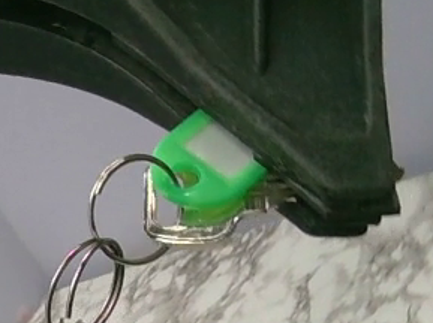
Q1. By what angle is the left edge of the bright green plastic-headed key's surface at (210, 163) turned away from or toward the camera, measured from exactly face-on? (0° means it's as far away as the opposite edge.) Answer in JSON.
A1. {"direction": "toward", "degrees": 5}

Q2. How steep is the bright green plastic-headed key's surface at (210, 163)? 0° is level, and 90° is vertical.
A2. 46°

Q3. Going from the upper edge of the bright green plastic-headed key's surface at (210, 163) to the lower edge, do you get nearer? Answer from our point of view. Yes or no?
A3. Yes

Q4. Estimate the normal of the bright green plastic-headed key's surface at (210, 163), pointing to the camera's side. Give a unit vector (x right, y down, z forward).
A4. x=0.07, y=-0.59, z=-0.80

